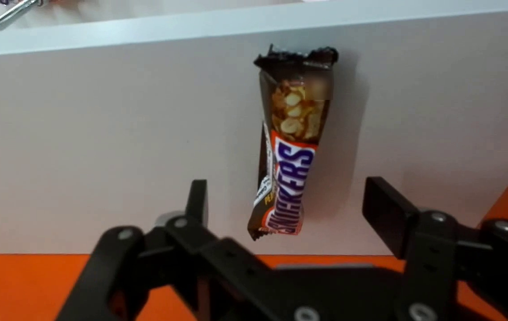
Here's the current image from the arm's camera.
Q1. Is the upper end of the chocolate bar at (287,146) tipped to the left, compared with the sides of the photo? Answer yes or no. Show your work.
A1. Ends: upper (305,45); lower (270,243)
Result: No

